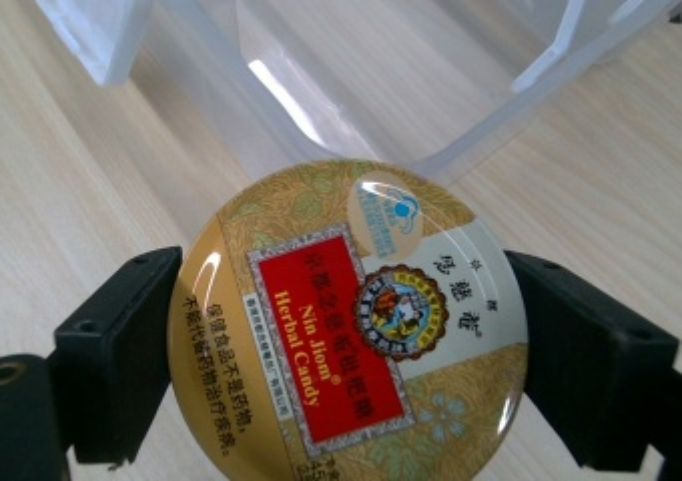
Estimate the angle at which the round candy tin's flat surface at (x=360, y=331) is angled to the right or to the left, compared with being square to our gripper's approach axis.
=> Left by 1 deg.
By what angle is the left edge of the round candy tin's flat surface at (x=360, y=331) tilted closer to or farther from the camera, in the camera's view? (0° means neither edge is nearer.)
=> Closer by 8 deg.
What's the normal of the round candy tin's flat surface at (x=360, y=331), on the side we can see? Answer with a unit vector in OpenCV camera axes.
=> (0.09, -0.17, -0.98)
